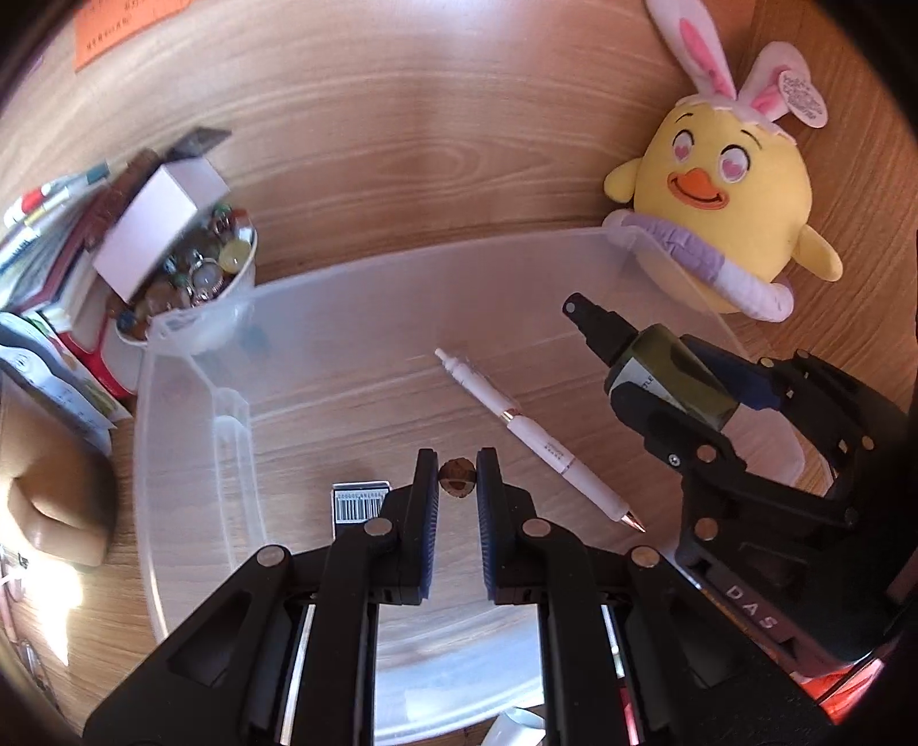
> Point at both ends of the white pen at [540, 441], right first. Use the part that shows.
[643, 532] and [435, 350]
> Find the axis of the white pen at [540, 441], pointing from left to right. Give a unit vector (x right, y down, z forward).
x=0.71, y=0.62, z=-0.33
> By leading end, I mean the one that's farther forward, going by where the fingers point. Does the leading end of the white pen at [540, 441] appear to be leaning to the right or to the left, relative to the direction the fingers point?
left
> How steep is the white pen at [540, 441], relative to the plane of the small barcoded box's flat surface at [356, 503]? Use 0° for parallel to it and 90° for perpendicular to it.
2°
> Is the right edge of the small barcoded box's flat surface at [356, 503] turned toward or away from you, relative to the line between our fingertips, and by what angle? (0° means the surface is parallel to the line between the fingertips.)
3° away
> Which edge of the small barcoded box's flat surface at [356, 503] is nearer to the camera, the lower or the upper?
lower
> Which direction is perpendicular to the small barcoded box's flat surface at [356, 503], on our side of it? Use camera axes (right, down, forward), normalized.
x=0.07, y=-0.58, z=-0.81
